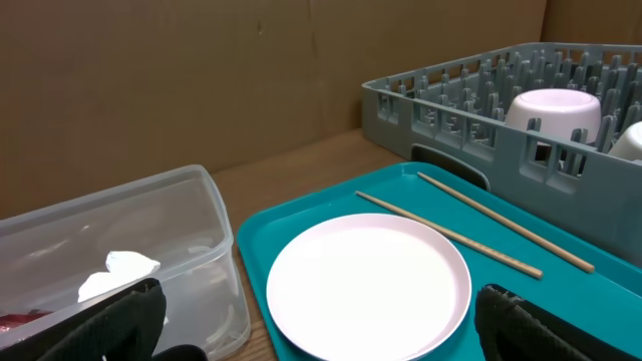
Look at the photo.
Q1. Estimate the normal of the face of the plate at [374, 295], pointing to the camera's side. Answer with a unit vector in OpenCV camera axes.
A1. [-0.14, -0.86, -0.49]

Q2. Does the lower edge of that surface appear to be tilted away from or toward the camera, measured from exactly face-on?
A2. Toward the camera.

